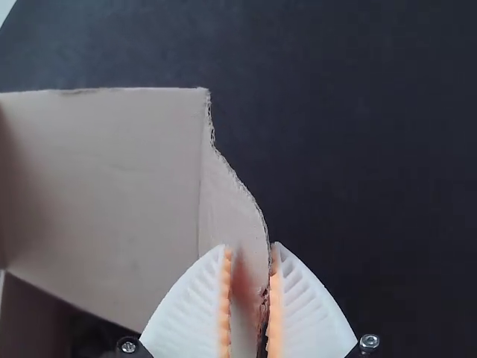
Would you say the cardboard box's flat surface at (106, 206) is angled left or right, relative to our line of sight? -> Left
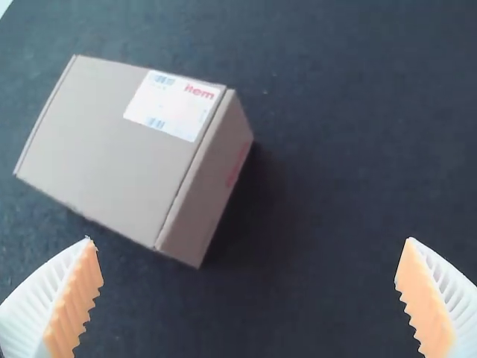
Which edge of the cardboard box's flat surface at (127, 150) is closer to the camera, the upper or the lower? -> The lower edge
